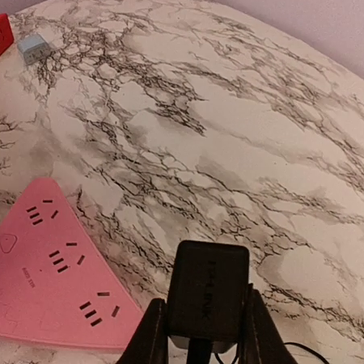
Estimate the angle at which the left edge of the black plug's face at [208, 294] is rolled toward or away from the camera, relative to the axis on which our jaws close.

Away from the camera by 4°

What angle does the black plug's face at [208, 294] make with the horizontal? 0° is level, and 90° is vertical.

11°

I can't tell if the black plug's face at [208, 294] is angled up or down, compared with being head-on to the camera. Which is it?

Up

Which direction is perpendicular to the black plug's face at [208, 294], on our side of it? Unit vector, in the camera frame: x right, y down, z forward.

[-0.10, -0.64, -0.76]

